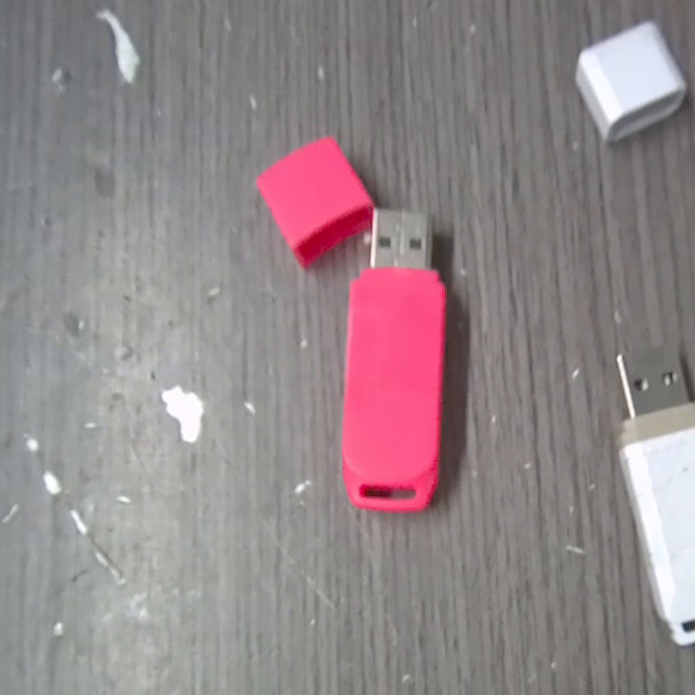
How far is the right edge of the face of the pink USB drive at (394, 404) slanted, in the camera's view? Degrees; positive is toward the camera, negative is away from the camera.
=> 9
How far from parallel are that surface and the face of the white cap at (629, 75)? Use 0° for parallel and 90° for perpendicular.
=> 3 degrees
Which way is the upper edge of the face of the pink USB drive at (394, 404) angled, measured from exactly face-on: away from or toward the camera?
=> Away from the camera
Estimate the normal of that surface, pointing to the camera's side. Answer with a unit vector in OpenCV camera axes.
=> x=-0.21, y=-0.32, z=-0.93
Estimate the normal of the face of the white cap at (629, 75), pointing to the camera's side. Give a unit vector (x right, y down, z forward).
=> x=-0.26, y=-0.33, z=-0.91
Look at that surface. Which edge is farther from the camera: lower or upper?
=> The upper edge
